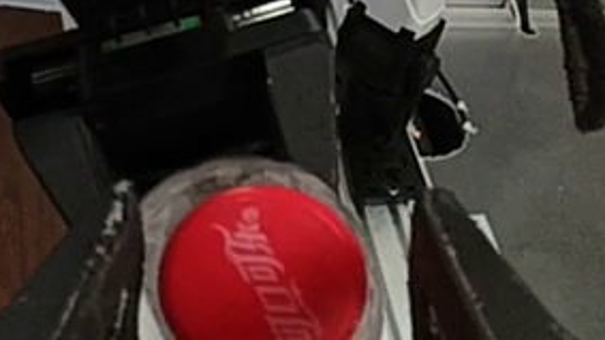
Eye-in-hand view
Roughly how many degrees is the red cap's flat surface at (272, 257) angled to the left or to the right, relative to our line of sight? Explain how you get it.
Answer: Normal (right, down, forward): (0.04, -0.35, -0.94)
Result: 0°.
